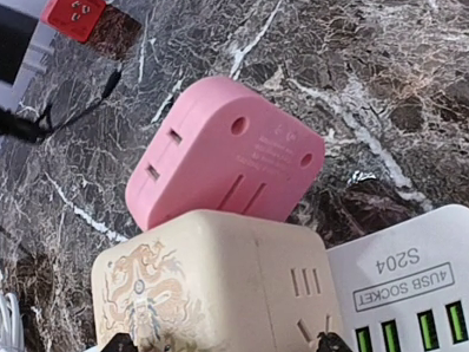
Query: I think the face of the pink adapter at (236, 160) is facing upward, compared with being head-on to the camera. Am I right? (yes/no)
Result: No.
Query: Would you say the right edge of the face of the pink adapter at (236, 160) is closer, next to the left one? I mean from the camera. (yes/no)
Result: No.
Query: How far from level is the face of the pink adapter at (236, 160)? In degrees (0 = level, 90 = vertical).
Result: 88 degrees.
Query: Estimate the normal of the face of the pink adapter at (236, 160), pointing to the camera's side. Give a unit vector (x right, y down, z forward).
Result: (0.54, 0.52, -0.66)
